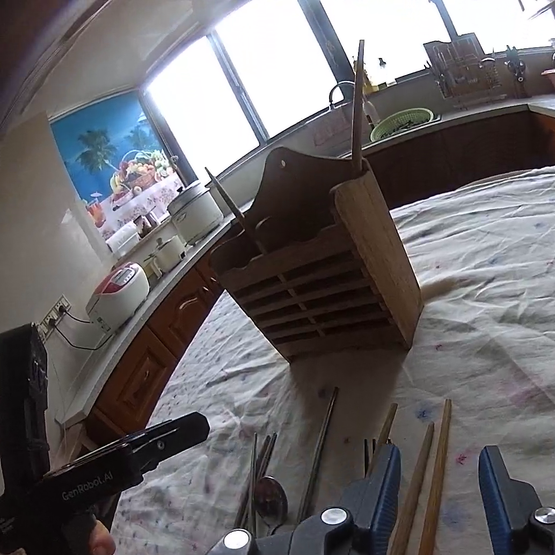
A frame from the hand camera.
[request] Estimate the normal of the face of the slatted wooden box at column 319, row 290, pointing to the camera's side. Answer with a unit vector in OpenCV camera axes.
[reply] [-0.48, 0.60, -0.65]
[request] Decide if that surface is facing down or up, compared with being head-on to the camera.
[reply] down
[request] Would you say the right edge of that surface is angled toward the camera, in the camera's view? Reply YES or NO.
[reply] YES
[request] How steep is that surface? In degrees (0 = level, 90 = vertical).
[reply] 90°
